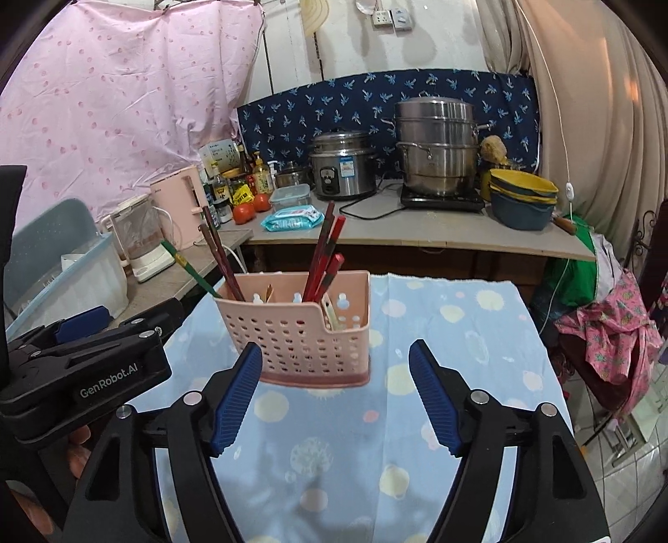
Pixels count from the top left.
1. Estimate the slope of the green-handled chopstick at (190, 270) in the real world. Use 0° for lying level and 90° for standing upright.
70°
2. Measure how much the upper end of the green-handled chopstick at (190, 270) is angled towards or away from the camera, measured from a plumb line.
0°
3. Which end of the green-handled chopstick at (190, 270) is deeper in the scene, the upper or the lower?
lower
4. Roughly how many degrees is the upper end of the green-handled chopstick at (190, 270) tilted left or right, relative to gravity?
left by 20°
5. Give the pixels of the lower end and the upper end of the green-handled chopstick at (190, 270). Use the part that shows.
(220, 299) and (162, 239)
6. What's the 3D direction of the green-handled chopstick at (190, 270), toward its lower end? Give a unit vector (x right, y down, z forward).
[0.36, 0.65, 0.67]
